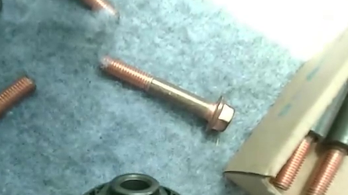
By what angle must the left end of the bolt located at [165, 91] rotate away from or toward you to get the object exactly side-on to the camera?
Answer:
turn it toward me by 4°
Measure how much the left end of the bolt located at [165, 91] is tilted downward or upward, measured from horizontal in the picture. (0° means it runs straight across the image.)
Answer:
upward by 25°
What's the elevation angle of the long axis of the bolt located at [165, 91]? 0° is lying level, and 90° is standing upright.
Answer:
4°
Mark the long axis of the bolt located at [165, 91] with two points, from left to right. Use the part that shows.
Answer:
[99, 60] and [231, 120]
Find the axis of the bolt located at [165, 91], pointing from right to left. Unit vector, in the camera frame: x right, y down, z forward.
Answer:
[-0.91, -0.42, 0.03]
